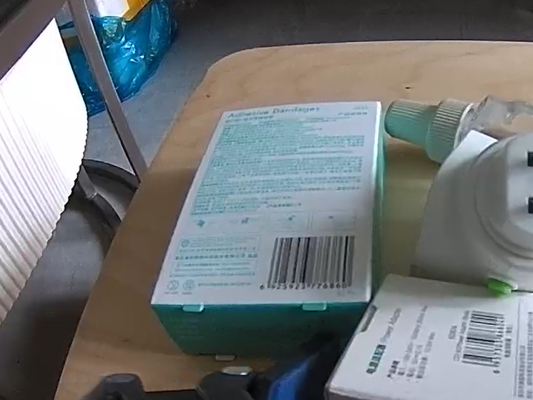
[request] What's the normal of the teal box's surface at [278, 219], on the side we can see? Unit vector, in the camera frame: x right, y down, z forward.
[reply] [-0.24, -0.71, -0.67]
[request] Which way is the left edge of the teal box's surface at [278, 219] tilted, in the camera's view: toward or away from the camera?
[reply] away
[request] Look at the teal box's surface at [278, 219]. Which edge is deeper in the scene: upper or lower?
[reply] upper
